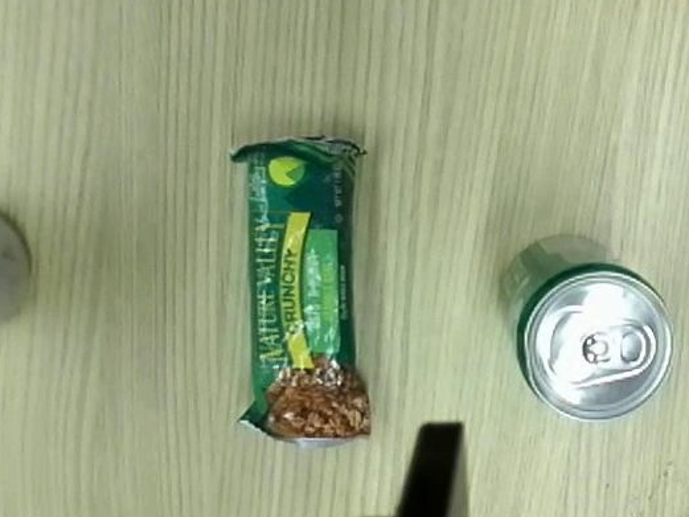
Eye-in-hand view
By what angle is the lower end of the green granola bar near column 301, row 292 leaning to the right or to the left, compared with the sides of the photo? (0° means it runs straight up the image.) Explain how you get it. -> Ends: lower column 309, row 444; upper column 292, row 137
Result: 3° to the right
